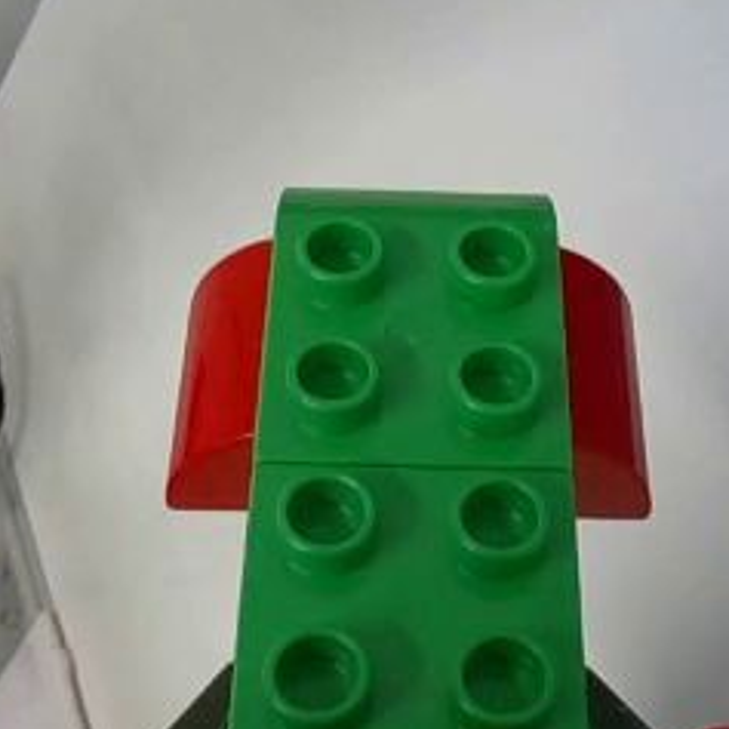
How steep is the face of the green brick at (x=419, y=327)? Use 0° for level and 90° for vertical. 55 deg.
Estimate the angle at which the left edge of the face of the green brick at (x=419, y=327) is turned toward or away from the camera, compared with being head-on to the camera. Toward the camera by 7 deg.
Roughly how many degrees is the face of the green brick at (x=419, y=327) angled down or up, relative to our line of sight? Up by 42 deg.
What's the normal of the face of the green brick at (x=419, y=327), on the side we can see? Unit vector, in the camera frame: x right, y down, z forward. [0.05, -0.64, -0.76]
